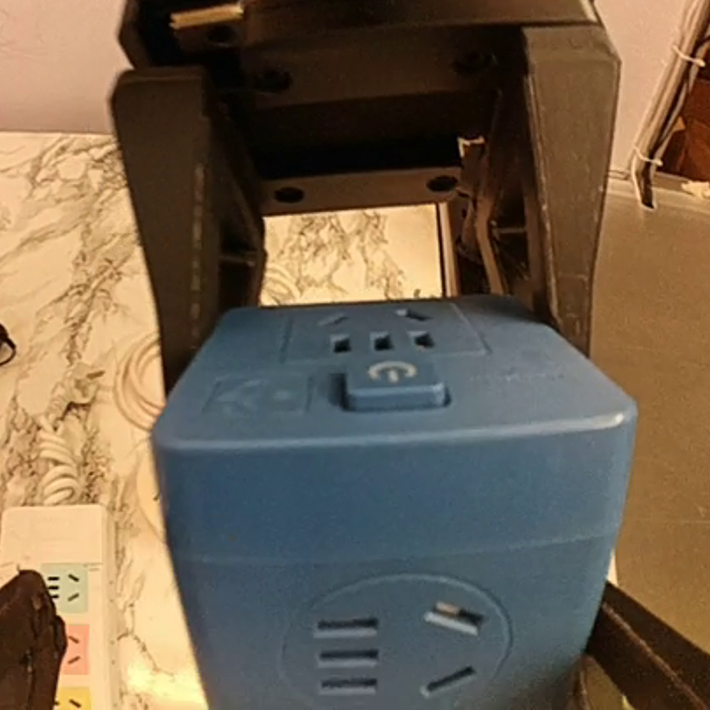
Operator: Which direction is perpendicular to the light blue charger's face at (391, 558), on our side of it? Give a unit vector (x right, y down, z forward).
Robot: x=0.03, y=0.33, z=-0.94
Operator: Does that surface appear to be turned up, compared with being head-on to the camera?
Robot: No
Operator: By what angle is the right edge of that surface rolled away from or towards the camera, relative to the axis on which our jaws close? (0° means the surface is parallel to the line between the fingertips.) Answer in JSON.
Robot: {"direction": "towards", "degrees": 3}
